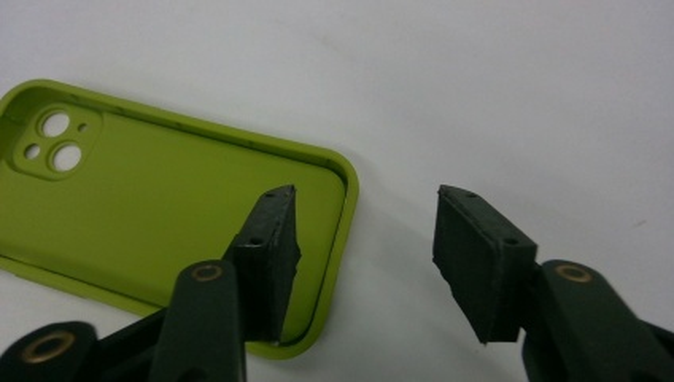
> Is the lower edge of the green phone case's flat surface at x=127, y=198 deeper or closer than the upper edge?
closer
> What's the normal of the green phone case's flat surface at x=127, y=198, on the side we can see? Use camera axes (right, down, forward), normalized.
x=-0.02, y=-0.29, z=-0.96
